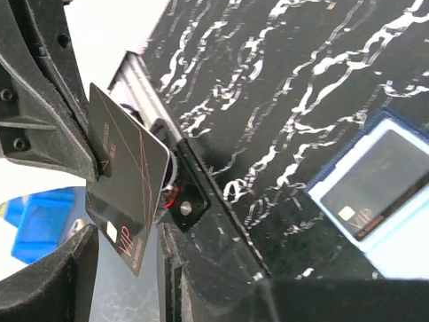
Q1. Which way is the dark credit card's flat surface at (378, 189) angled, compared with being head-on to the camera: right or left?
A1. left

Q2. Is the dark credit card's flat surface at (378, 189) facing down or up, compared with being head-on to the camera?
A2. up

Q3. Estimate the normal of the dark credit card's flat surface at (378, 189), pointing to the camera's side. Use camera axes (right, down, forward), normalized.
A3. [-0.71, -0.19, -0.68]

